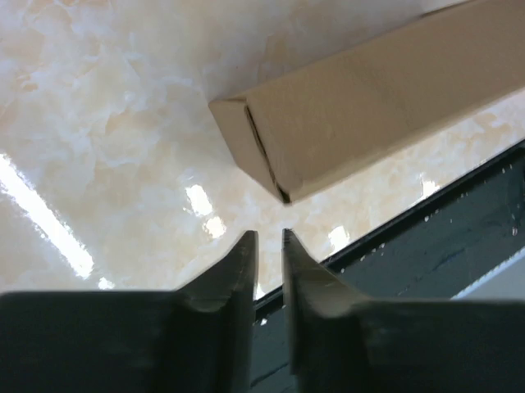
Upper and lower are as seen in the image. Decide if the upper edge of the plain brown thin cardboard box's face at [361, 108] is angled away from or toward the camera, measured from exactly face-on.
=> away
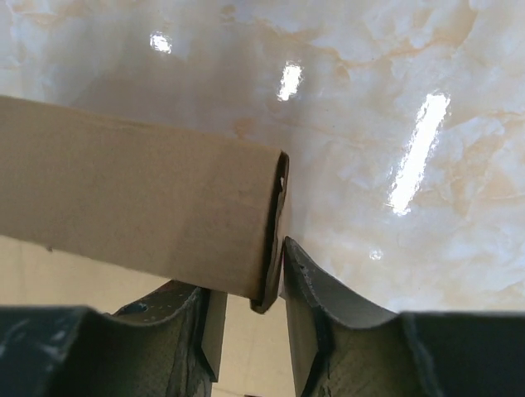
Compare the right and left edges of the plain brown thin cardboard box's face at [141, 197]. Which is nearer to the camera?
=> right
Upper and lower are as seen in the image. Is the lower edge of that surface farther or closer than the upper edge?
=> closer
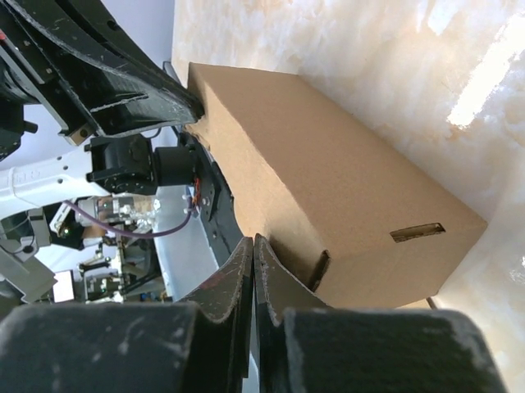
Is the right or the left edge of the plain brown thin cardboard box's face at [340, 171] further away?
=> right
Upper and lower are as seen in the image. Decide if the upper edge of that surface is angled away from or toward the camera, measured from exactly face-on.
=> away
